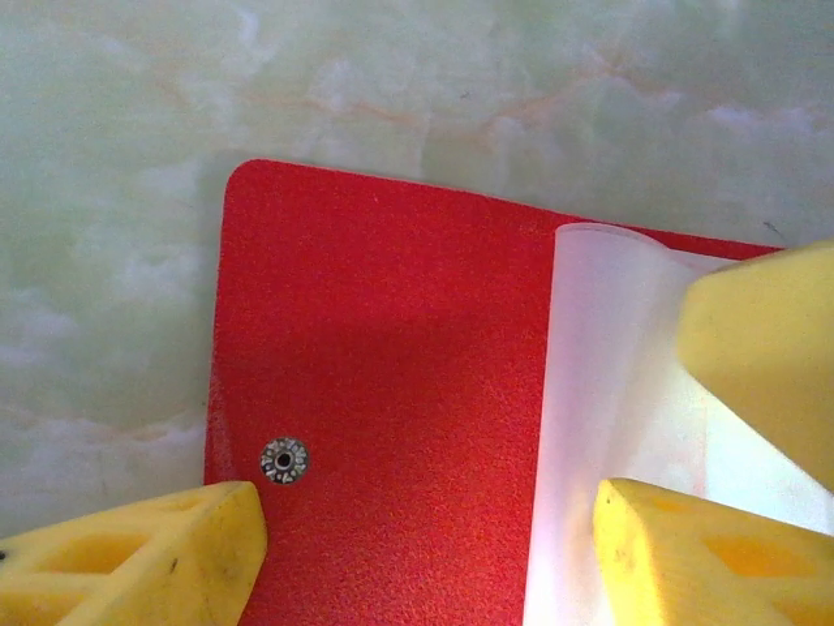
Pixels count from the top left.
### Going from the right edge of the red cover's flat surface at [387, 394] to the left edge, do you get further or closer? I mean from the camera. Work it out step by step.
Normal (right, down, forward): [0.23, -0.12, -0.97]
Result: Closer

